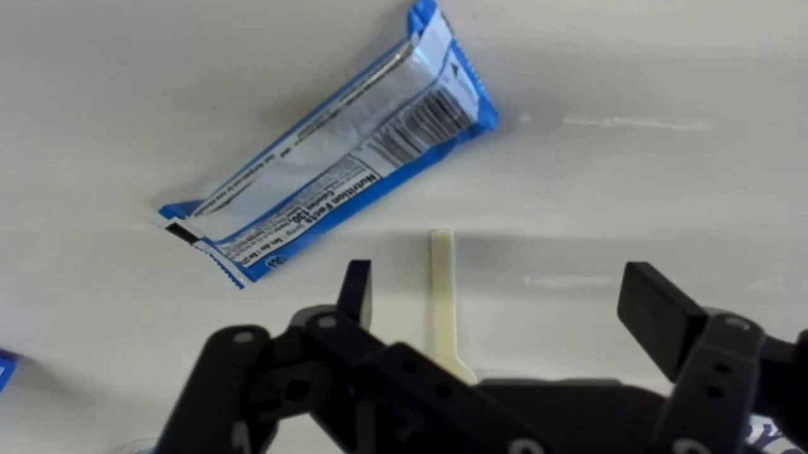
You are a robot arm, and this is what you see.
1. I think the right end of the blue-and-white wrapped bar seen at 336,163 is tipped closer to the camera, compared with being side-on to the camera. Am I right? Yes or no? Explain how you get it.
Ends: right 475,64; left 193,265
Axis, left to right (right, down, forward): [0.80, -0.49, -0.35]
Result: yes
